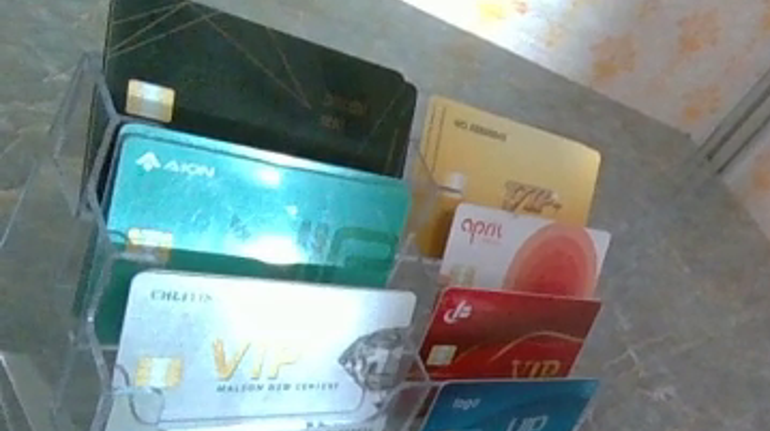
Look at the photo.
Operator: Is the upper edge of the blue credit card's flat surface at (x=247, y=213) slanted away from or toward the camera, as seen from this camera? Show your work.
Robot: Normal (right, down, forward): (0.53, 0.26, -0.81)
Result: toward the camera
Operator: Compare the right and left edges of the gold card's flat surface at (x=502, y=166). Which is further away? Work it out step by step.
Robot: Normal (right, down, forward): (0.61, 0.05, -0.79)
Result: the right edge
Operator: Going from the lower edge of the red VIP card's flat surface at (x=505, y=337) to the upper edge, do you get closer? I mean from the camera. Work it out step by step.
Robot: Normal (right, down, forward): (0.51, 0.42, -0.75)
Result: yes
